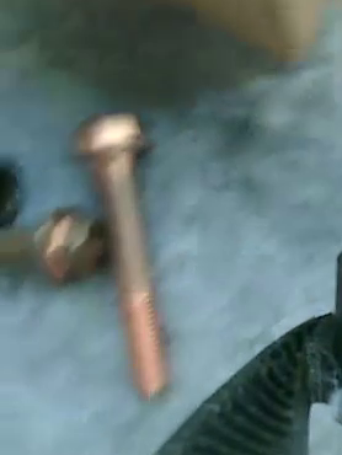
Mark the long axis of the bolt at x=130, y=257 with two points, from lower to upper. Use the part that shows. x=154, y=397 and x=105, y=115
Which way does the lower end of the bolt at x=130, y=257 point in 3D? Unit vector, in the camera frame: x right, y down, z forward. (0.15, 0.99, 0.01)
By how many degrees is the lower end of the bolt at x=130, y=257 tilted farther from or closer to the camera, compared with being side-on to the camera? Farther by 3 degrees
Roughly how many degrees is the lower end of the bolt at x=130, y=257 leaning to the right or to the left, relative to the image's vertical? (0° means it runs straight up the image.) Right by 10 degrees
